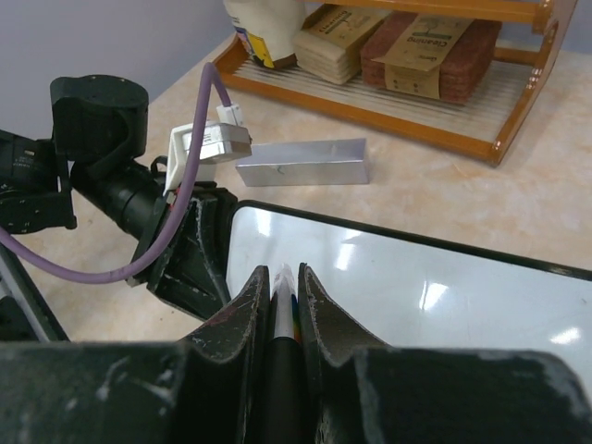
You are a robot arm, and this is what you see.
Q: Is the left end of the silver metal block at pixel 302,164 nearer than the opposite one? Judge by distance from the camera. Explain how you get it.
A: Ends: left 236,168; right 369,160
Axis, right to left (right, down, forward): (-0.95, 0.01, 0.33)
Result: no
